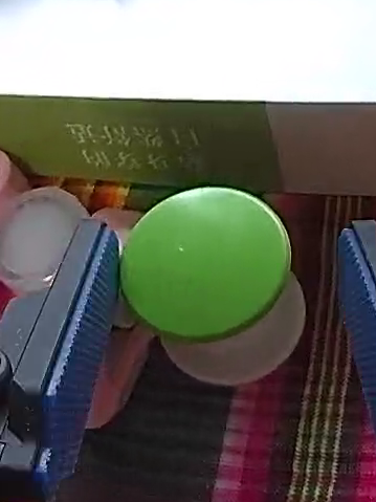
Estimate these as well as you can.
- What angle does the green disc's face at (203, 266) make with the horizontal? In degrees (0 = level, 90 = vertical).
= 3 degrees
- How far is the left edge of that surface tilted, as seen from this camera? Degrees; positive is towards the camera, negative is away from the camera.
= -14
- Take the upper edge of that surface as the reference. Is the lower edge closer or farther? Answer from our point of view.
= Closer
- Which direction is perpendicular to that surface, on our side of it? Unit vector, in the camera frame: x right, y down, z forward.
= [-0.24, -0.41, -0.88]
